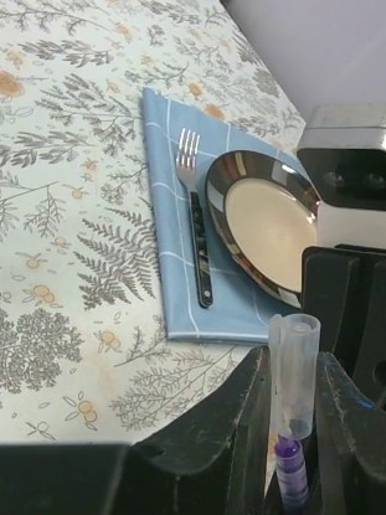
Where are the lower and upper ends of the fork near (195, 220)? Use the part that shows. (208, 307) and (182, 128)
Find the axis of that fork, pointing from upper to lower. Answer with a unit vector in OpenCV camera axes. (0.11, 0.82, -0.56)
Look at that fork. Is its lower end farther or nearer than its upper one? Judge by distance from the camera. Nearer.
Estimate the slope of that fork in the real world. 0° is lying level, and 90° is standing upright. 0 degrees.
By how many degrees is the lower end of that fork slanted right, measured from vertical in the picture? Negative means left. 8
